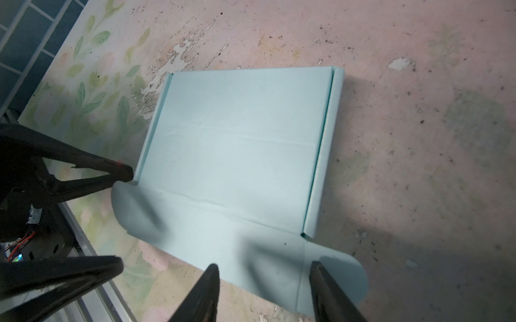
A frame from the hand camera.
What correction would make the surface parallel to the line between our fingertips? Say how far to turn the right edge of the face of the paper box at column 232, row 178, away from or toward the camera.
Turn it 20° away from the camera.
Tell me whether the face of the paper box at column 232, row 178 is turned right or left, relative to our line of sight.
Left.
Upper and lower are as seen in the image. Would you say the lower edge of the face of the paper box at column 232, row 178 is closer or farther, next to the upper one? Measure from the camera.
Closer.
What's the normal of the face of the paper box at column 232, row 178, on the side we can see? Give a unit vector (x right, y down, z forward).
[-0.36, -0.24, -0.90]
